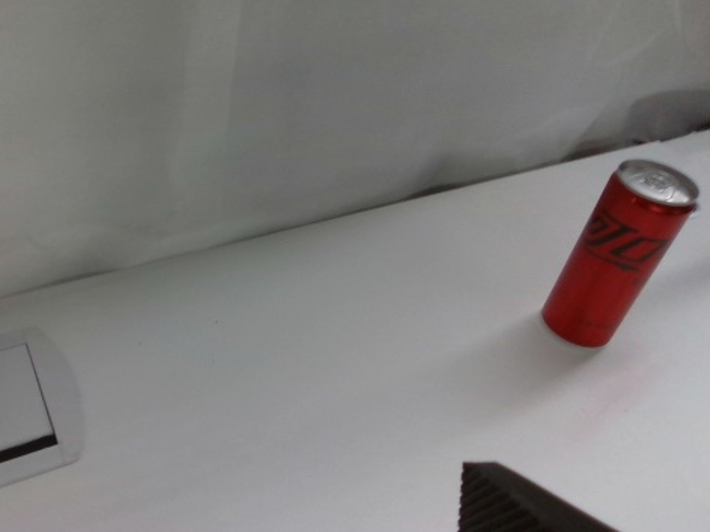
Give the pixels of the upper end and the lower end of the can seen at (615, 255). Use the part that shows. (662, 164) and (569, 341)
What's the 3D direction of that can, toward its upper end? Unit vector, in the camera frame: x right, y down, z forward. [0.21, -0.81, -0.55]
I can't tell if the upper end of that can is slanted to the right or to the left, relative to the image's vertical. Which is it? to the right
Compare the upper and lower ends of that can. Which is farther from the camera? the lower end
